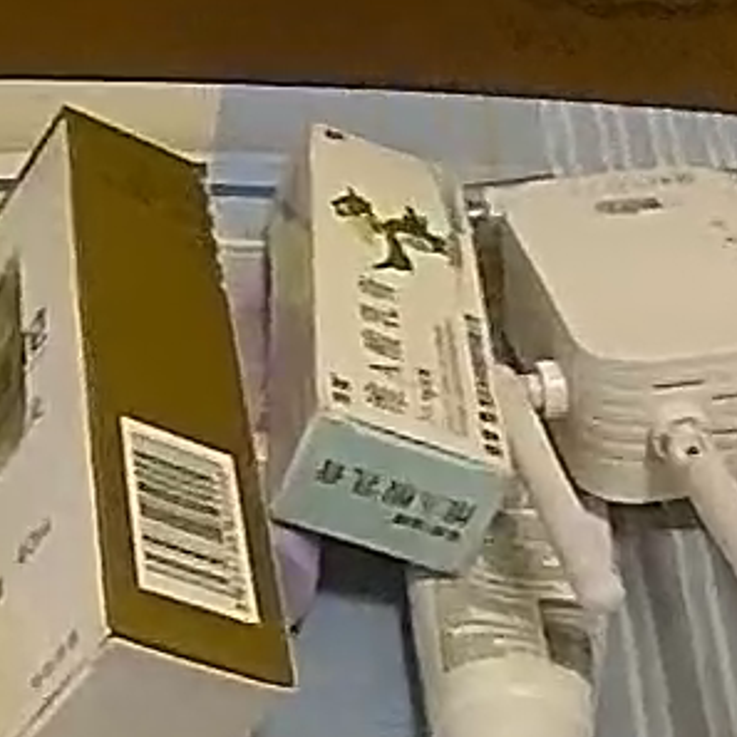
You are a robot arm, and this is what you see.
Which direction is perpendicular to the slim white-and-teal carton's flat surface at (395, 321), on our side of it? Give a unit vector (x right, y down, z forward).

x=0.38, y=-0.79, z=-0.48

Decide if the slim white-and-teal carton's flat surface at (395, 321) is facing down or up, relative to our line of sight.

Up.

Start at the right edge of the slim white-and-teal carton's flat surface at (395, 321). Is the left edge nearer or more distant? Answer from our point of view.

Nearer.

